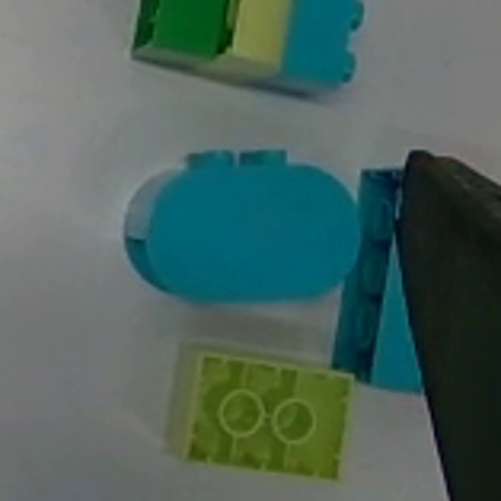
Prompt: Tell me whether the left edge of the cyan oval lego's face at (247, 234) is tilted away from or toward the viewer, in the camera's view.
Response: Toward

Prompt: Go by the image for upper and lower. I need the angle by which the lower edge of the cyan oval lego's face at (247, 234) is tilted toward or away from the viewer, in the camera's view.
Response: Away by 3°

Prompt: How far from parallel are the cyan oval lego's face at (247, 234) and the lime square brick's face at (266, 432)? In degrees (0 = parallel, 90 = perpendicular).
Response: 2°

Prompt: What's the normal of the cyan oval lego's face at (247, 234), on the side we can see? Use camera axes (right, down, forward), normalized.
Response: [0.28, 0.06, -0.96]

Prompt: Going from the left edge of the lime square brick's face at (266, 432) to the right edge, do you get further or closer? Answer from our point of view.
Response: Further

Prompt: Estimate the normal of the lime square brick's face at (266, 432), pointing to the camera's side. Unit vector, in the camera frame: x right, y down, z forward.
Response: [0.26, 0.04, -0.97]

